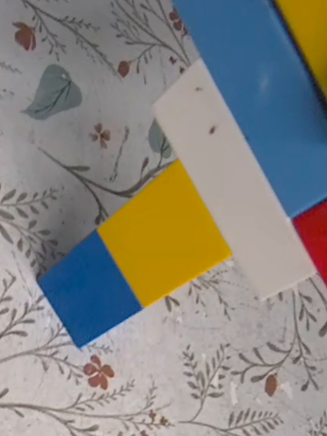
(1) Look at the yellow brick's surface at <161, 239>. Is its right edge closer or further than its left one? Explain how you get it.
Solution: Normal (right, down, forward): x=-0.51, y=0.31, z=-0.80
Result: Closer
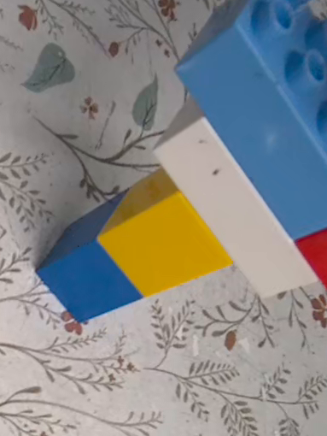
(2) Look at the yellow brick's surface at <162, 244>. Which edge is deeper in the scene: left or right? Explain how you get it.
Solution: Normal (right, down, forward): x=-0.35, y=0.61, z=-0.71
Result: Left
